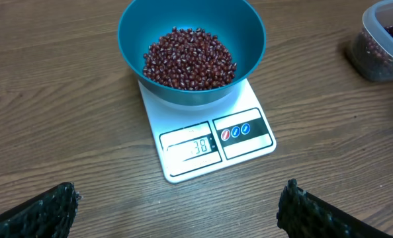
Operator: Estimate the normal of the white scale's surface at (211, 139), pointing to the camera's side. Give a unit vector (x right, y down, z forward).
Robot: (0.13, -0.32, -0.94)
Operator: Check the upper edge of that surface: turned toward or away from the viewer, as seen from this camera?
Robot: Away.
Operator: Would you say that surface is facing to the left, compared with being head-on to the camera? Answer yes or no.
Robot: No.
